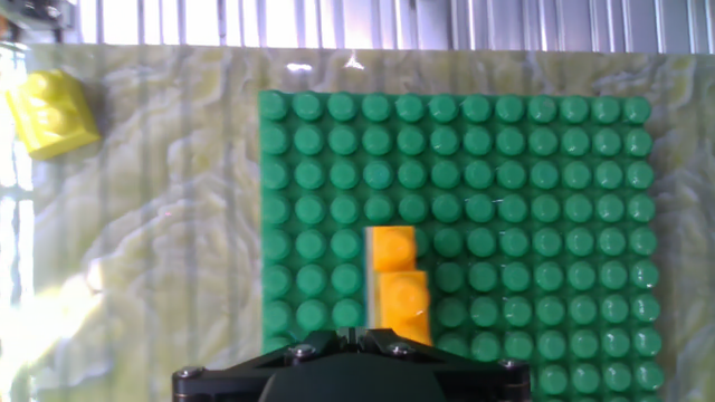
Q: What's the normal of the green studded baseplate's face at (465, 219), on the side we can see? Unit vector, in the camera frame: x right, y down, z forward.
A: x=0.10, y=-0.04, z=-0.99
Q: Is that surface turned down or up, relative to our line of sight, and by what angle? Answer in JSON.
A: {"direction": "none", "degrees": 0}
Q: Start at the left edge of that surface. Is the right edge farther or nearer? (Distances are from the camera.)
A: farther
